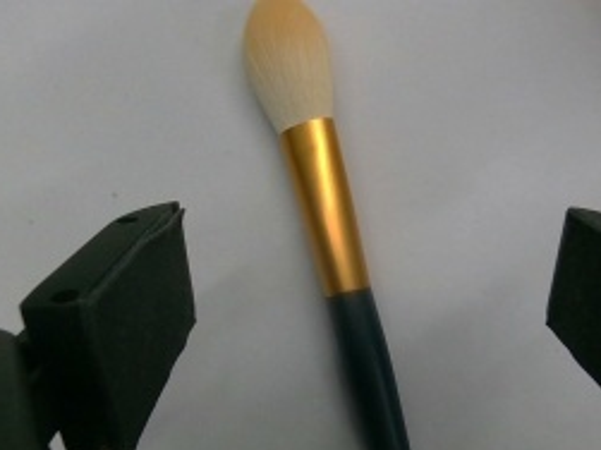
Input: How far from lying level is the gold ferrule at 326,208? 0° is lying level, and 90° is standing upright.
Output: 1°
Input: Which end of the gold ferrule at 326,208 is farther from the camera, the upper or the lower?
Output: the upper end
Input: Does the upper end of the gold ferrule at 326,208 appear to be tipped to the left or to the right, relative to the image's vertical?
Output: to the left
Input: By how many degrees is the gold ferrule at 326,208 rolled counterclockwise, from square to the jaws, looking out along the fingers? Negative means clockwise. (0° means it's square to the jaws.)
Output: 15
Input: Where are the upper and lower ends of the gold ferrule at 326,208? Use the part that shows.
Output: 304,121 and 347,291
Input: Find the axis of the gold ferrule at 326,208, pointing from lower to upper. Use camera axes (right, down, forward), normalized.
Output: (-0.24, -0.96, 0.14)
